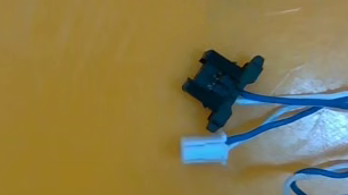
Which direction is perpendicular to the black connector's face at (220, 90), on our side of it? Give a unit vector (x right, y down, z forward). [0.07, -0.05, -1.00]
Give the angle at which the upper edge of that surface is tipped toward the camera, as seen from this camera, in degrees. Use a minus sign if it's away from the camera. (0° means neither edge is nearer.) -3
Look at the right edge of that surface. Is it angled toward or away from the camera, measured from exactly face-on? away
